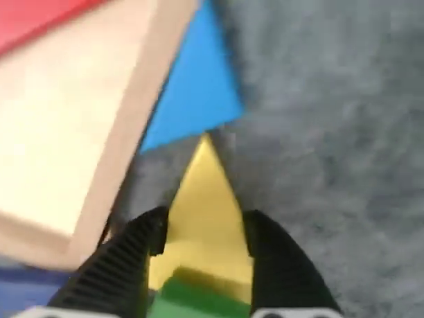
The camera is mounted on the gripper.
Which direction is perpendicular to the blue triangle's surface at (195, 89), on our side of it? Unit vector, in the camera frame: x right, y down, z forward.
(-0.06, 0.42, -0.91)
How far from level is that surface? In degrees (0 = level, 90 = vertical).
6 degrees.
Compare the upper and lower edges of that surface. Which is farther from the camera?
The lower edge.
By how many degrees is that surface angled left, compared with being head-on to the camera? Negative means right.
6
